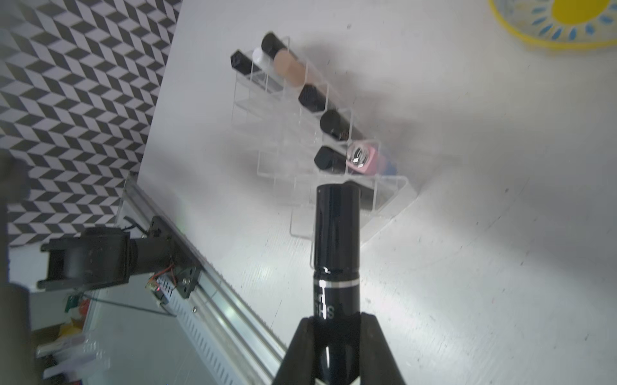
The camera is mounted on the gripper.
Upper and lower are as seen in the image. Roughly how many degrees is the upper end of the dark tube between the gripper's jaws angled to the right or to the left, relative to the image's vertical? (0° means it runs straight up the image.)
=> 1 deg to the left
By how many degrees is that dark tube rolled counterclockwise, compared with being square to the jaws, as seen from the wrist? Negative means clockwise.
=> 0
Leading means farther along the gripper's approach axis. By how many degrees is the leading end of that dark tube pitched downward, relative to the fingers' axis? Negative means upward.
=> -51
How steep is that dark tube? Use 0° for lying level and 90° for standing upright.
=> 6 deg
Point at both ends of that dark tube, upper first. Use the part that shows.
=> column 335, row 184 and column 337, row 384
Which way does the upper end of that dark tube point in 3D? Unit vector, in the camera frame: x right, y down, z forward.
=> x=0.02, y=-0.97, z=0.26
